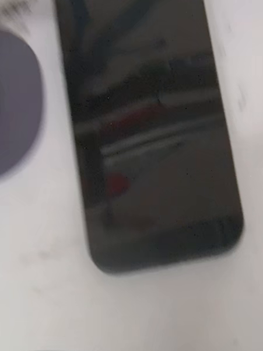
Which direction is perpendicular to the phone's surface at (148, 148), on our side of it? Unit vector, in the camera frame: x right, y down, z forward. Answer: x=-0.15, y=-0.48, z=-0.87
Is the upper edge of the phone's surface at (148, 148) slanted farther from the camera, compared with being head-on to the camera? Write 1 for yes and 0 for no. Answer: 1
